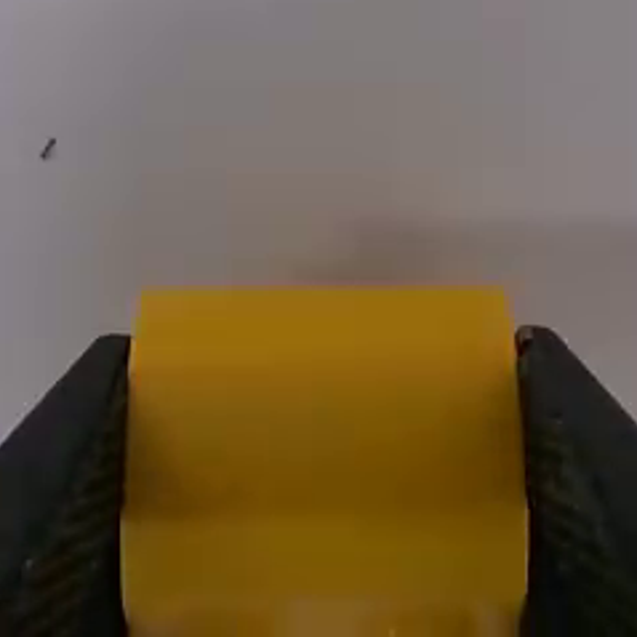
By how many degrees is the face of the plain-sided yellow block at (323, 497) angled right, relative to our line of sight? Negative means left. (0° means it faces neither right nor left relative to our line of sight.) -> 2
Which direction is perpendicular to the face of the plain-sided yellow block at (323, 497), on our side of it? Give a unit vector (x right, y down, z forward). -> (0.02, 0.04, -1.00)
